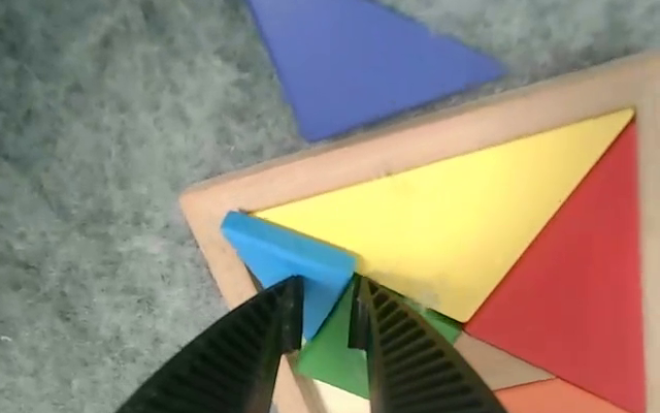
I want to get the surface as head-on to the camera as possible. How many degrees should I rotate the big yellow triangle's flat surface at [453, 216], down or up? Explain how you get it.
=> Normal (right, down, forward): (-0.03, 0.40, -0.92)
Result: turn it 25° up
